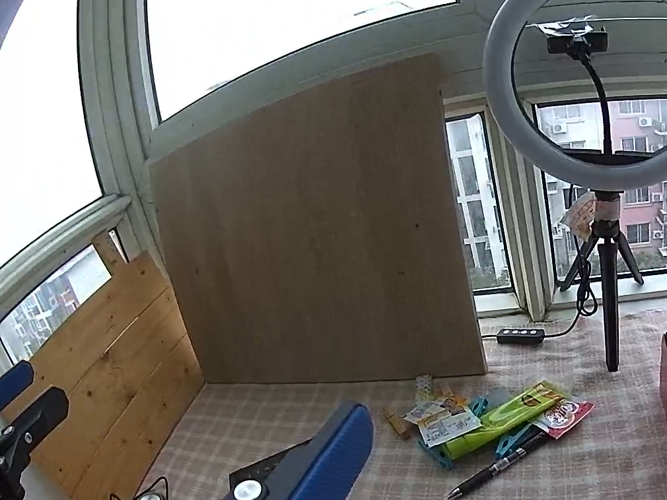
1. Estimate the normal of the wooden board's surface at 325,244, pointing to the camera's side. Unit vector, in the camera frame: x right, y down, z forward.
x=-0.47, y=0.23, z=-0.85
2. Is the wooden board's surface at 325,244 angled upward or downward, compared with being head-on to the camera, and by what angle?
15 deg down
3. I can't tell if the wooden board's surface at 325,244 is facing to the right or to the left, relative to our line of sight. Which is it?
left
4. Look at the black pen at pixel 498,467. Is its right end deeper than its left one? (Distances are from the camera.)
yes
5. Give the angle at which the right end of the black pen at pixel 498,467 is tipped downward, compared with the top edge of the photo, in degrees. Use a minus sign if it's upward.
-34
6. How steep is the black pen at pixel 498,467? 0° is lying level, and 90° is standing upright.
0 deg
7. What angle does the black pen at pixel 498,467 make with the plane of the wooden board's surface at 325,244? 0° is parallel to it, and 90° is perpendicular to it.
37 deg
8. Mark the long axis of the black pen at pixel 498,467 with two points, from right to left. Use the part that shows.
547,433 and 447,499
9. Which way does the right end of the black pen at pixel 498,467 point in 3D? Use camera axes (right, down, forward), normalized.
x=0.92, y=-0.39, z=0.09
